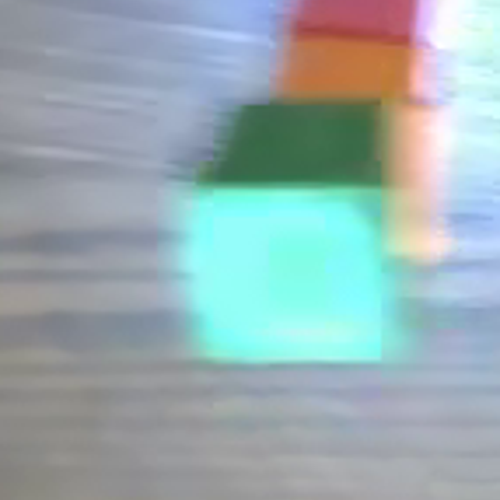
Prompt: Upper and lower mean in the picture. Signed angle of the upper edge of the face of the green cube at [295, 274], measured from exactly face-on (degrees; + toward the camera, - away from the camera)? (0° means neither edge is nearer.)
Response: 28

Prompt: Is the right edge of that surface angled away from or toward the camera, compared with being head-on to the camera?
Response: Toward the camera.

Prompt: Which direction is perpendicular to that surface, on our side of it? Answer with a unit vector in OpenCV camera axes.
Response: [-0.25, 0.44, -0.86]

